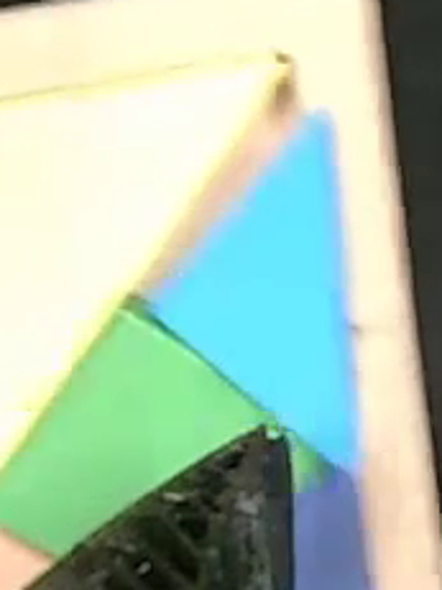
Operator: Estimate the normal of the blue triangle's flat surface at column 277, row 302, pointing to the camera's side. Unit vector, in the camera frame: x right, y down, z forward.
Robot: [0.12, 0.28, -0.95]
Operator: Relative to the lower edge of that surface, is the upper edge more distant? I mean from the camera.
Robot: no
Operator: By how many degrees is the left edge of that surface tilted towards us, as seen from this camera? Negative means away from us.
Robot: 10
